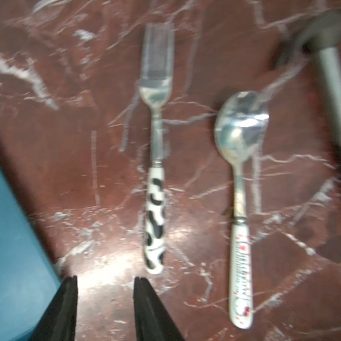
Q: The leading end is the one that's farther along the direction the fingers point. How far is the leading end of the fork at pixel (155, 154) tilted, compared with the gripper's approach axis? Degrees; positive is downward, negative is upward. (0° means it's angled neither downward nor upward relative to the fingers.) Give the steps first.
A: Ends: upper (156, 22); lower (154, 274)
Axis, lower to upper (right, down, forward): x=0.00, y=-1.00, z=0.03
Fingers: x=-0.27, y=-0.43, z=0.86
Result: -63
